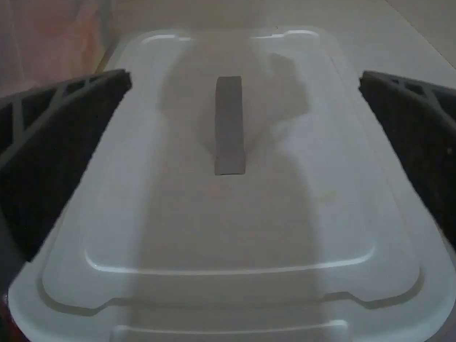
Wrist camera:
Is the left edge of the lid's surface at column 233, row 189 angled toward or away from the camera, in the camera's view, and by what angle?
Away by 3°.
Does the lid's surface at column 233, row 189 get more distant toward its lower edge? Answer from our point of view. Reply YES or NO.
NO
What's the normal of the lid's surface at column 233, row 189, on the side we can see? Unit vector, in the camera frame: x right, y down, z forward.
[-0.04, -0.66, -0.75]
